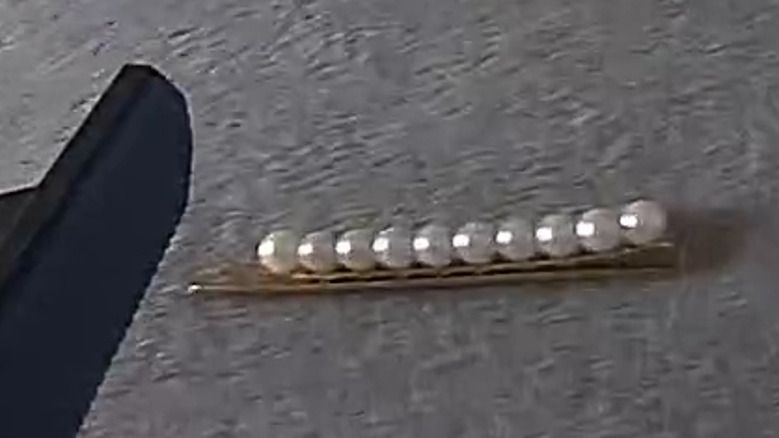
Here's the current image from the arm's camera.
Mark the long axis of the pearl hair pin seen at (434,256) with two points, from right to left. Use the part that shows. (675,230) and (193,268)
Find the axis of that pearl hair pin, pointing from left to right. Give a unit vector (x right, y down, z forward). [0.95, -0.09, -0.30]
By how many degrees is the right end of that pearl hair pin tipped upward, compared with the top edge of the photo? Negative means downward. 4
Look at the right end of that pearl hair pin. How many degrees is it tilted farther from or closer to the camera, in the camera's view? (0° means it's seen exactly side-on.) 16° closer to the camera
